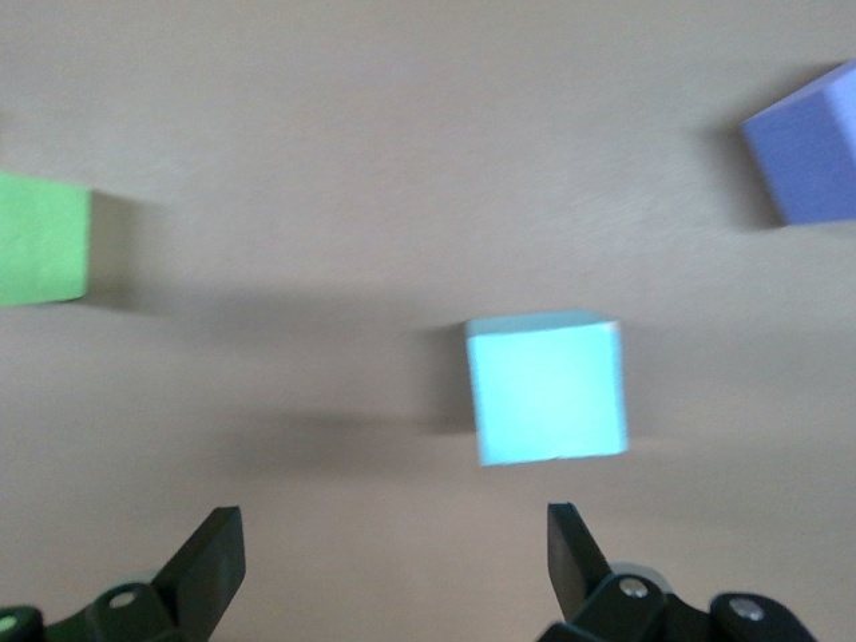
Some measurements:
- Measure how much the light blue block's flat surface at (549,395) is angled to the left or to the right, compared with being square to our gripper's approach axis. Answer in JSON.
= {"direction": "left", "degrees": 3}
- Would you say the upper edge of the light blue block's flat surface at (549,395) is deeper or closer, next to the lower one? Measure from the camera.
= closer
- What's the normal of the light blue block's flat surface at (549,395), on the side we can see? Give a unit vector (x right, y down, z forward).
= [-0.04, 0.07, -1.00]
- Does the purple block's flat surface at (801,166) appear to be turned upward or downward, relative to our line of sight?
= down
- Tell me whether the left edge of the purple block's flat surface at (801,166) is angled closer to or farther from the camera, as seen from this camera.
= farther
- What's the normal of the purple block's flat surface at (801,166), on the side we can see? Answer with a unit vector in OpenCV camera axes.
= [-0.86, 0.51, 0.06]
